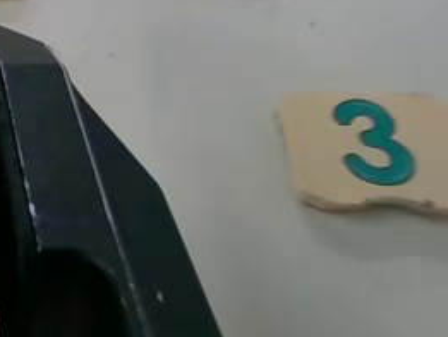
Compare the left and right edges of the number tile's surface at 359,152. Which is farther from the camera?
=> the right edge
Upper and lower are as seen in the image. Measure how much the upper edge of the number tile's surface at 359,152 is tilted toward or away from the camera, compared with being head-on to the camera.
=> away from the camera by 32°
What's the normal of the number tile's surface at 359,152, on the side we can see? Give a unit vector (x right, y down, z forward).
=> (0.21, -0.47, -0.86)
